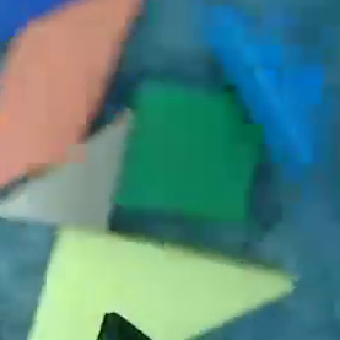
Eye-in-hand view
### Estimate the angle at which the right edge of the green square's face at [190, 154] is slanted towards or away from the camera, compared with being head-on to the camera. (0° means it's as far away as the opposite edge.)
Away by 16 degrees.

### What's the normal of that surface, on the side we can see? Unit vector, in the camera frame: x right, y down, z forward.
(0.24, 0.15, -0.96)

